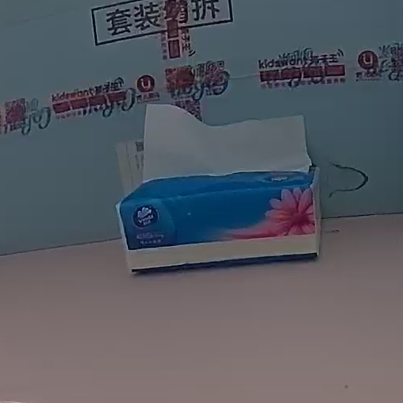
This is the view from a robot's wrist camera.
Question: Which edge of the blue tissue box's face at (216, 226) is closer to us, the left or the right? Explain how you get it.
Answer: Normal (right, down, forward): [-0.19, 0.23, -0.95]
Result: Right

